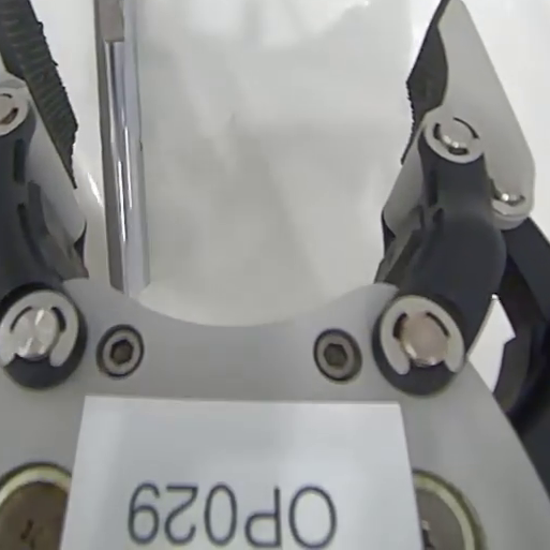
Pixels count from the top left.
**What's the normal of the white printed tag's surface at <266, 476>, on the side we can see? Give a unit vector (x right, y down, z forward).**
x=0.11, y=-0.43, z=-0.90

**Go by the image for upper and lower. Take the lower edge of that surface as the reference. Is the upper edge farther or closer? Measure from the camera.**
farther

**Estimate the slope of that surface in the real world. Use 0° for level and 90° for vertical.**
56 degrees

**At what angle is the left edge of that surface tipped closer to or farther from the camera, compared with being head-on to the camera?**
closer to the camera by 6 degrees

